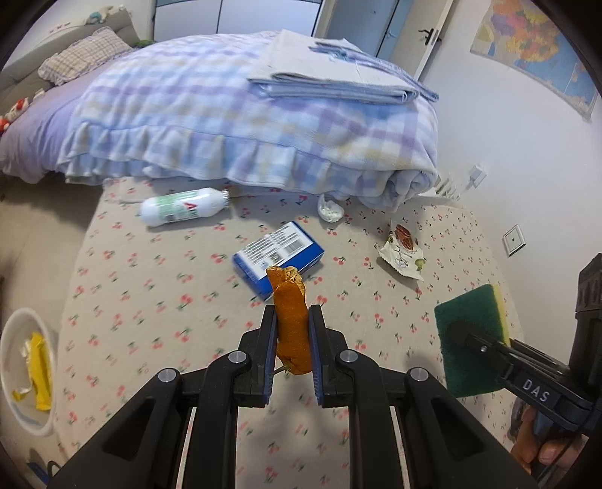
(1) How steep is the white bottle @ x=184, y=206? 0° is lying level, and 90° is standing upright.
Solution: 3°
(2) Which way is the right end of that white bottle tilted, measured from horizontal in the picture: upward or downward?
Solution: up
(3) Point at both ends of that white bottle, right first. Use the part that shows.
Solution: x=229, y=198 and x=140, y=215
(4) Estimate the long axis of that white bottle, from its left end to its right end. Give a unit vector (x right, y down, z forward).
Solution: x=0.93, y=-0.17, z=0.33
